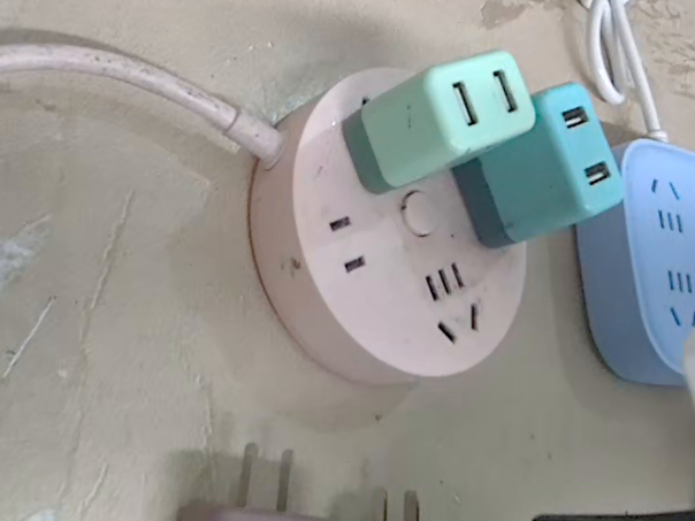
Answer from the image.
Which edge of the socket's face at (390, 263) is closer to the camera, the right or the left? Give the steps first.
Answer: Normal (right, down, forward): [0.56, -0.19, -0.81]
Result: left
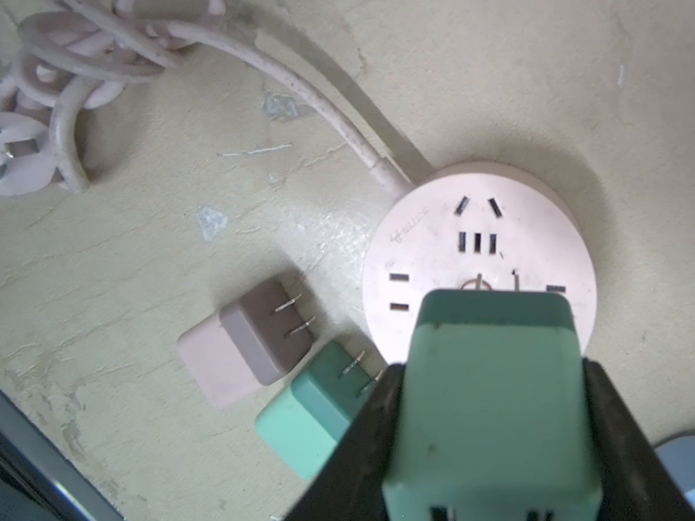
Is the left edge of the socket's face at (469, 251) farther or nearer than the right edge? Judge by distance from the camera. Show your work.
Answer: Normal (right, down, forward): [-0.41, 0.34, -0.84]
Result: farther
